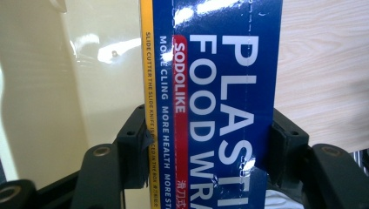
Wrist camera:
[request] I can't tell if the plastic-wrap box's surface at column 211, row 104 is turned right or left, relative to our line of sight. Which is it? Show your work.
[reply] Normal (right, down, forward): (0.07, 0.18, -0.98)
Result: right
